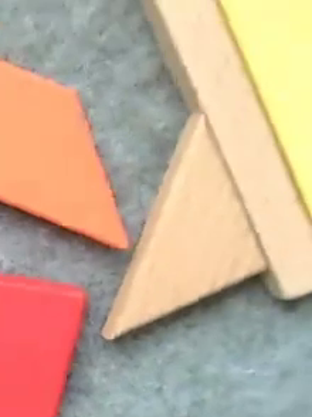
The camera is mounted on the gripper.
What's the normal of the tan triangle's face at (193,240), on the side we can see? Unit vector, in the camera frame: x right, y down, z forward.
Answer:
x=0.29, y=0.05, z=-0.96
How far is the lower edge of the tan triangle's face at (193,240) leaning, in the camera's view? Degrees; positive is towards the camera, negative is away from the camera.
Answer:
-6
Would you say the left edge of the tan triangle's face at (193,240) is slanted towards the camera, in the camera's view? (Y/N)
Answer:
Y
